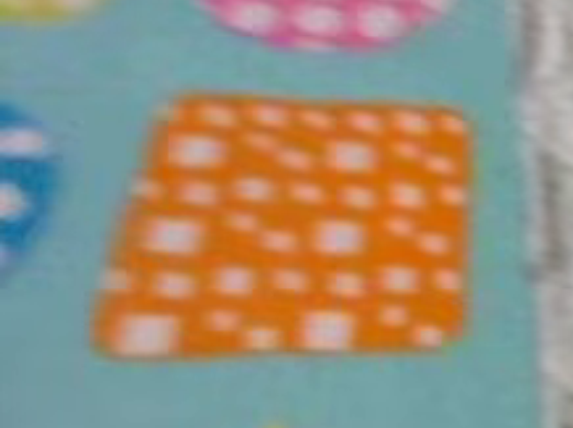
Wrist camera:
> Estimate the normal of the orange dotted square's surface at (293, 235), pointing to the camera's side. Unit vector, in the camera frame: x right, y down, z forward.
[0.00, -0.63, -0.78]
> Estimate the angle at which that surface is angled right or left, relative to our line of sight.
0°.
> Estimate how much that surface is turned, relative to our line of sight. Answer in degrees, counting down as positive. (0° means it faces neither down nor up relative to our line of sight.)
-38
